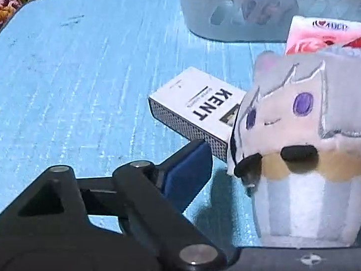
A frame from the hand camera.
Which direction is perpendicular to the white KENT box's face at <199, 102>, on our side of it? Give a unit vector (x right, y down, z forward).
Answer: [-0.14, -0.69, -0.71]
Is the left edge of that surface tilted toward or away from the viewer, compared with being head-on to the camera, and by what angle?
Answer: 9° away
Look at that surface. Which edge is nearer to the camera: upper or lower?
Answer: lower
